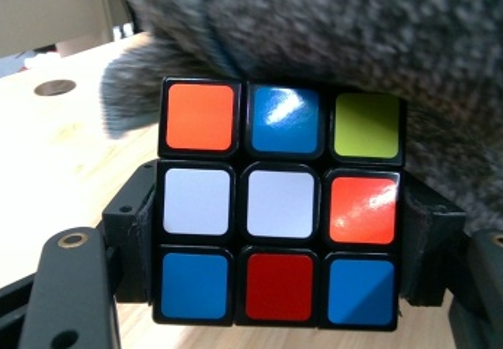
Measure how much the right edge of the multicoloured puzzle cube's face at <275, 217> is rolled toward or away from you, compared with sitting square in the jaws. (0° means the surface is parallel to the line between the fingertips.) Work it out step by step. Normal (right, down, forward): (0.01, -0.01, -1.00)
Line between the fingertips: (1.00, 0.01, 0.06)
Result: Toward me by 2 degrees.
